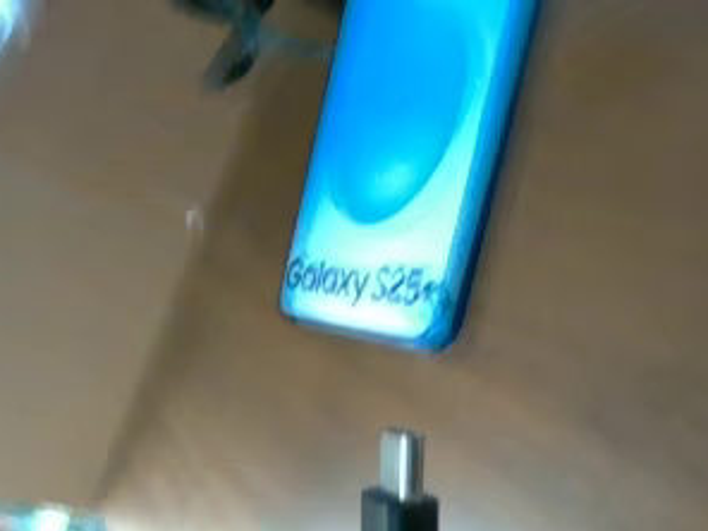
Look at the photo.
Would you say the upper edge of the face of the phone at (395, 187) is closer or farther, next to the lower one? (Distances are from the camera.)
Farther
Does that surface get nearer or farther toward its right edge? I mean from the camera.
Nearer
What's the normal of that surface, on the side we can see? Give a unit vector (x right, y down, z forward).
[-0.72, -0.28, -0.63]
